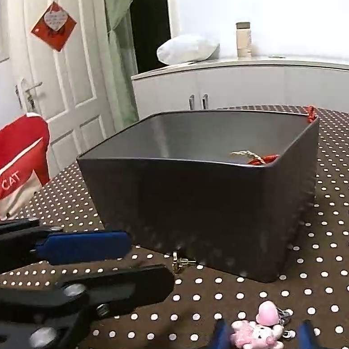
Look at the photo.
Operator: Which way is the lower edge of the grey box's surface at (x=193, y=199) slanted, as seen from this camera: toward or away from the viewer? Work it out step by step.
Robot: Normal (right, down, forward): (-0.59, 0.44, -0.68)
Result: Away.
